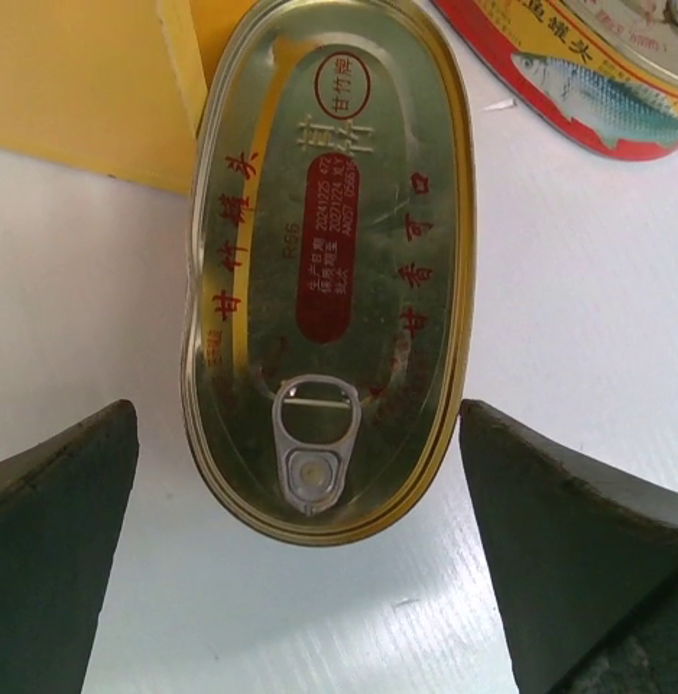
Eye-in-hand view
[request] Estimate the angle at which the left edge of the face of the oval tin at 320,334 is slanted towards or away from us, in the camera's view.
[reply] 5° towards
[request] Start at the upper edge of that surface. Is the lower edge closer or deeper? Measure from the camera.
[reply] closer
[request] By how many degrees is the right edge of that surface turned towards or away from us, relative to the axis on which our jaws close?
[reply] 4° away
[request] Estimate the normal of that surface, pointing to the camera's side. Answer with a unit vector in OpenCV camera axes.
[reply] [0.12, -0.17, -0.98]
